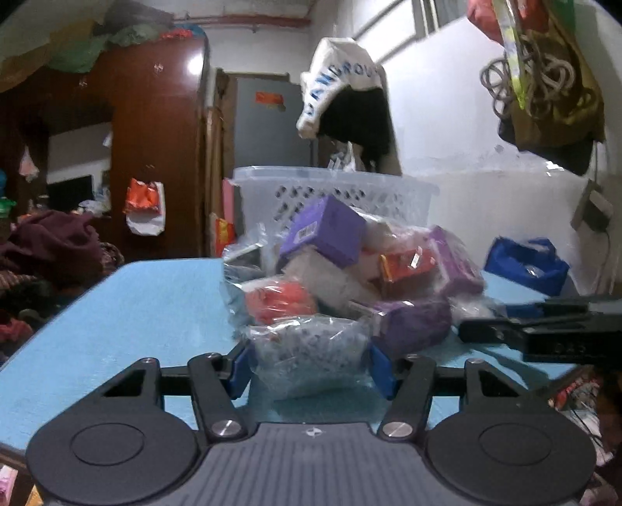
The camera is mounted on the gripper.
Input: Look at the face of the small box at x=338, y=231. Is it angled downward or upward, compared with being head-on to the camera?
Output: upward
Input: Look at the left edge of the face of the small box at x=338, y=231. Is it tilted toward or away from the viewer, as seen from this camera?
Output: toward the viewer
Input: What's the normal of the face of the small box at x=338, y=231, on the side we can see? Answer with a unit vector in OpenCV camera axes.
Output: (0.52, -0.30, -0.80)
